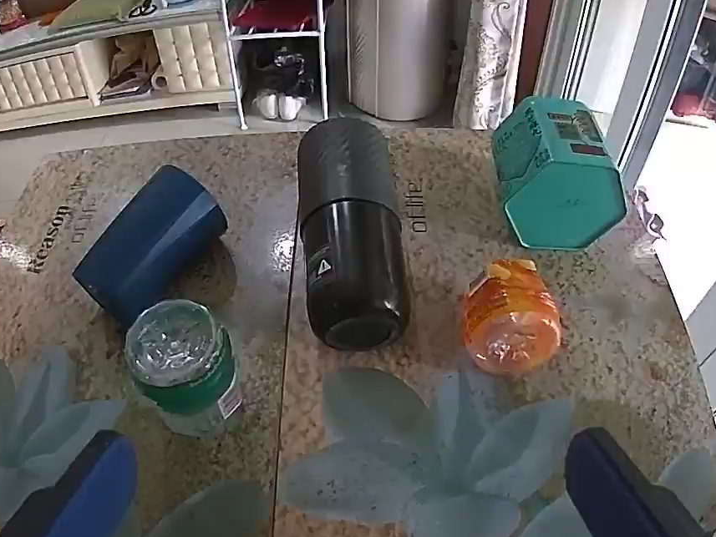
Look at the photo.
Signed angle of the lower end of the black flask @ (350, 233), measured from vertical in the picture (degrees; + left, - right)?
-9
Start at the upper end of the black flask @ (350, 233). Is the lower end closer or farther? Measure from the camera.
Closer.
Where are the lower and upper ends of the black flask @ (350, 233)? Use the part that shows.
(368, 349) and (333, 118)
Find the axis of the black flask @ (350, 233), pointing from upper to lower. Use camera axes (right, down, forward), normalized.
[0.13, 0.84, -0.52]
